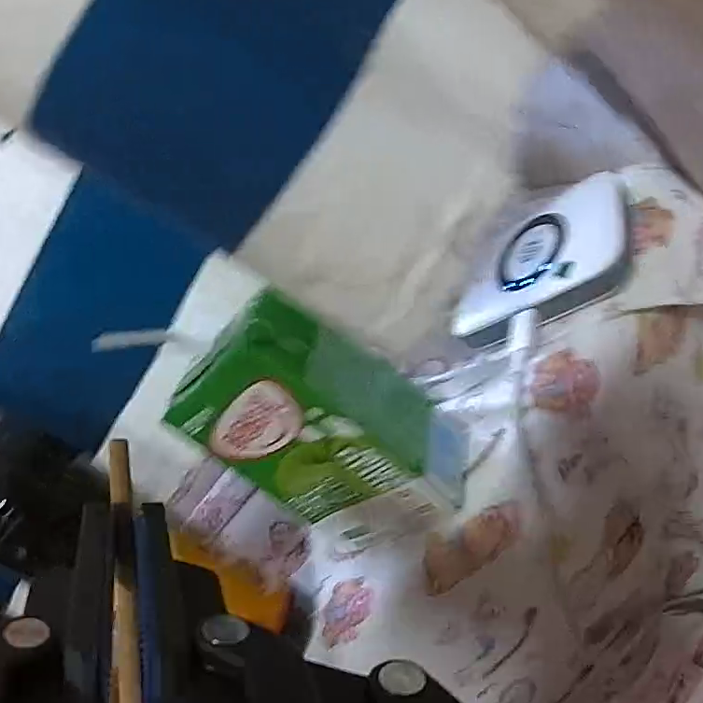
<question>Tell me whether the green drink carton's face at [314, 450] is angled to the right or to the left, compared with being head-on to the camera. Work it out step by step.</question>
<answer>Normal (right, down, forward): (-0.17, 0.64, -0.75)
Result: to the left</answer>
